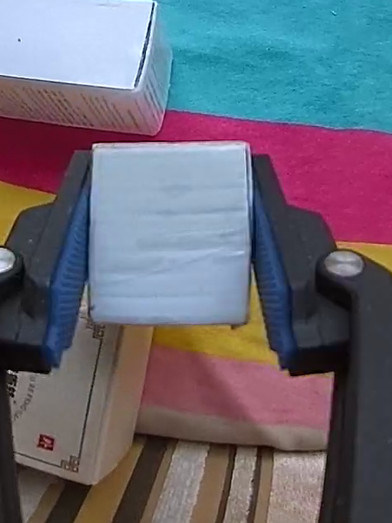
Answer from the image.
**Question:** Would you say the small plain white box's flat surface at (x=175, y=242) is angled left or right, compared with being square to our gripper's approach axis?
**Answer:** Left.

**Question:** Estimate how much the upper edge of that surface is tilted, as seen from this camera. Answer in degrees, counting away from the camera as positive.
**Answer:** -1

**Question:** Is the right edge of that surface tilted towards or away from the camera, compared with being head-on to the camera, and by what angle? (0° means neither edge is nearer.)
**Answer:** Towards the camera by 7°.

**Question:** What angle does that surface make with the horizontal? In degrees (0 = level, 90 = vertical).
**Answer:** 9°.

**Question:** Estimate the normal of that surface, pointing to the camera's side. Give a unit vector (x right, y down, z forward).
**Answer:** x=-0.07, y=0.05, z=-1.00

